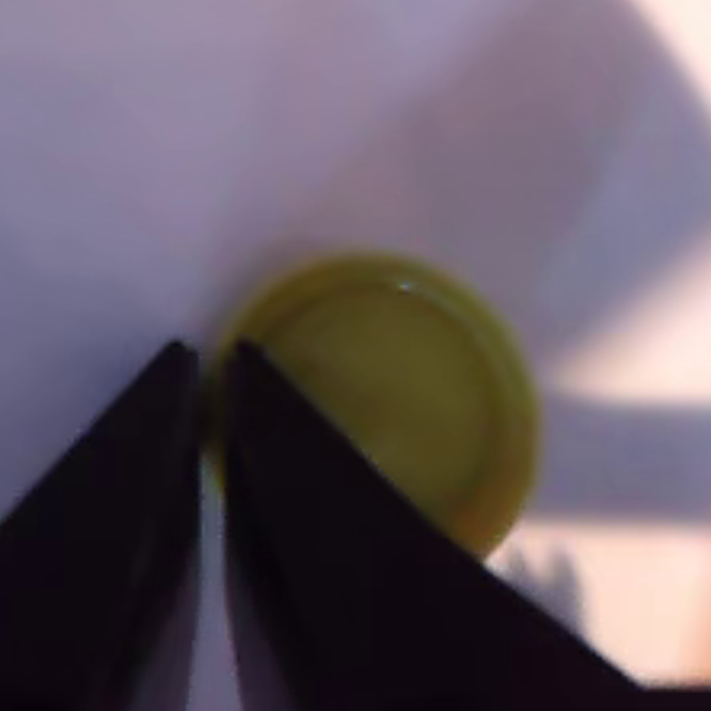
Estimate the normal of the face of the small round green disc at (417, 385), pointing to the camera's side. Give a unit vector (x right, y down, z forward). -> x=0.32, y=0.02, z=-0.95
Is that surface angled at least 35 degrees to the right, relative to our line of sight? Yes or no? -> no
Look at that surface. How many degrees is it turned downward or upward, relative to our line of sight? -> 3 degrees downward
